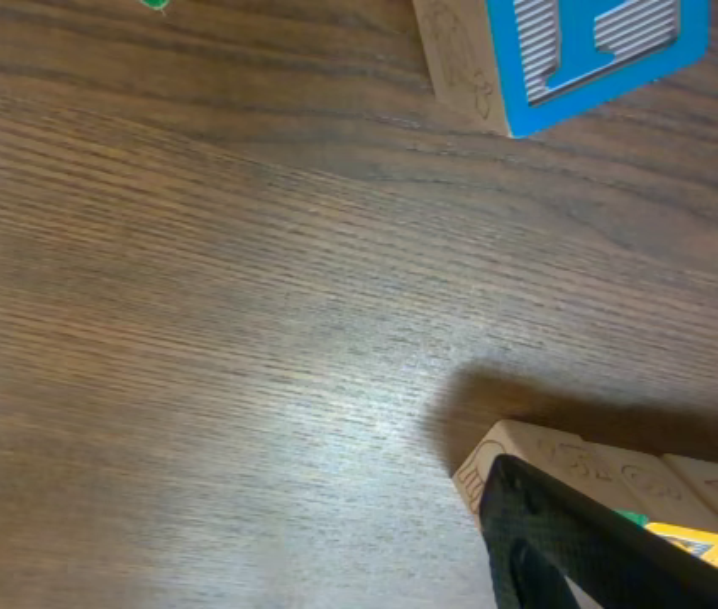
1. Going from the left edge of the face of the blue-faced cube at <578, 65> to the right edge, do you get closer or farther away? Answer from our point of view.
Farther away
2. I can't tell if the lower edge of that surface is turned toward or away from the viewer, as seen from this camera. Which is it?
Away
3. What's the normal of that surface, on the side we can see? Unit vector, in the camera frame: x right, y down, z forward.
(0.28, 0.54, -0.79)
